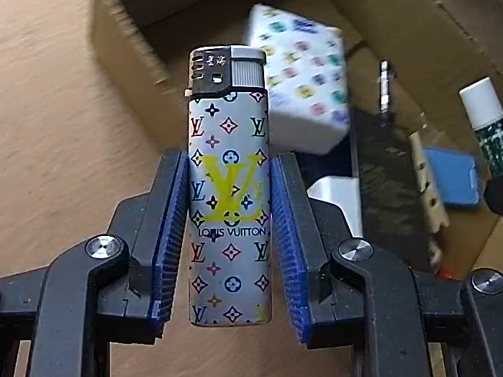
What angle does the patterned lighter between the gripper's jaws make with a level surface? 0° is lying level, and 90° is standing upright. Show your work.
Ends: lower (234,325); upper (225,46)
Axis, upper to lower (right, down, forward): x=0.04, y=1.00, z=-0.08
Up: x=0.34, y=-0.25, z=-0.91
Result: 9°.

